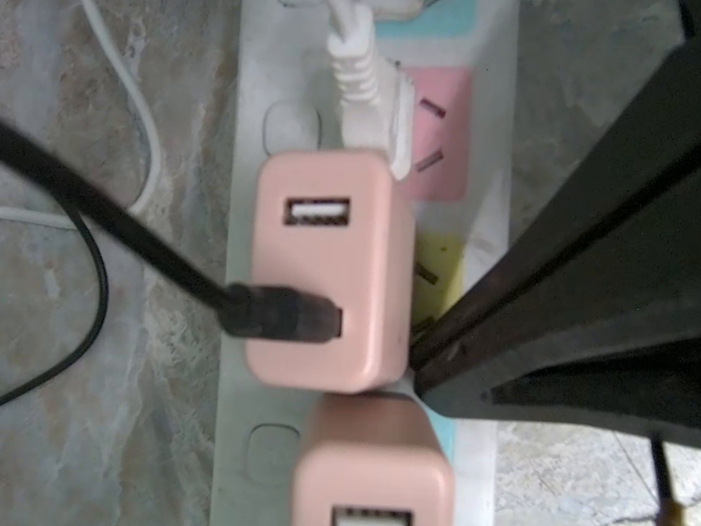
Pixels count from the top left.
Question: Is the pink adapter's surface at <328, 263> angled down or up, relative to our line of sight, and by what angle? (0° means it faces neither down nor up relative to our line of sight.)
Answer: 6° up

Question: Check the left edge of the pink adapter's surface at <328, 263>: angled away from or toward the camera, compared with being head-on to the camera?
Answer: away

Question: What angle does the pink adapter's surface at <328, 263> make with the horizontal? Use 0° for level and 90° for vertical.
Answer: 3°

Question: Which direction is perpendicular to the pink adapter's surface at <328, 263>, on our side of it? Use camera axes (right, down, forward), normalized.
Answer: [-0.19, -0.10, -0.98]

